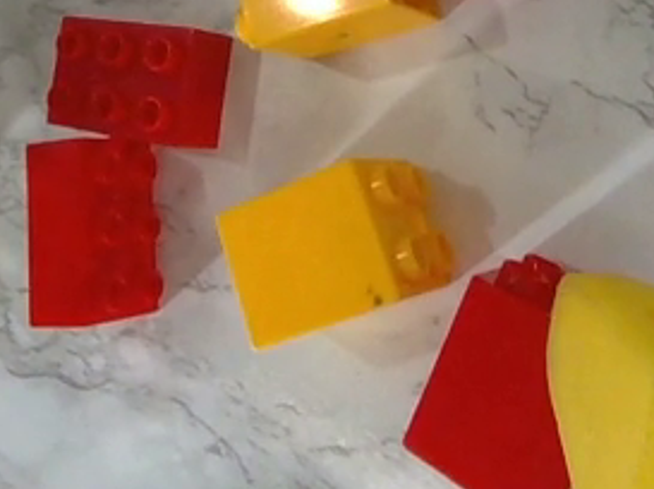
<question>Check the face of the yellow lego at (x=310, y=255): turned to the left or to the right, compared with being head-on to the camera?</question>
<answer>To the left</answer>
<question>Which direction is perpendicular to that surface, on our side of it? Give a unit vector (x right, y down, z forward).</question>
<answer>[-0.46, 0.06, -0.89]</answer>
